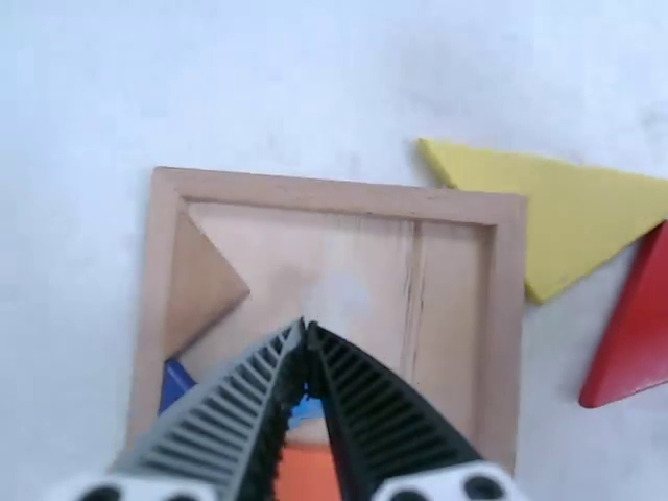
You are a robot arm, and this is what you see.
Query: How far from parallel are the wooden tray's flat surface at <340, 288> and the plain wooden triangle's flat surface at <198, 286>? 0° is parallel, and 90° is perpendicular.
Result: 1 degree.
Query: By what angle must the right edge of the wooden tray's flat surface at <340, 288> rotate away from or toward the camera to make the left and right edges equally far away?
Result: Turn it 3 degrees away from the camera.
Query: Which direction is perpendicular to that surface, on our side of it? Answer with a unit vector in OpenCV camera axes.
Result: [-0.07, -0.08, -0.99]
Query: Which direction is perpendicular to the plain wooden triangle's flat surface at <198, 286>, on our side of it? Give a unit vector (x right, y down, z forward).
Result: [-0.05, -0.10, -0.99]
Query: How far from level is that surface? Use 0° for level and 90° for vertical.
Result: 1 degree.
